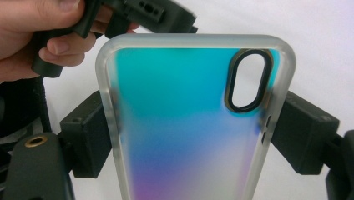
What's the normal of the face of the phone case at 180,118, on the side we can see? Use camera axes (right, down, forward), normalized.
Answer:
(-0.03, 0.42, -0.91)
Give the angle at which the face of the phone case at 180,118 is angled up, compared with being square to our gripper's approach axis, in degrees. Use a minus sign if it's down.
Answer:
-7
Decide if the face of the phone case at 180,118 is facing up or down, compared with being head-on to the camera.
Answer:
down
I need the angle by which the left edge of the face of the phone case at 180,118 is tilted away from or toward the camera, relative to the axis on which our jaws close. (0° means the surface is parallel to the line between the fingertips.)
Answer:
2 degrees away from the camera
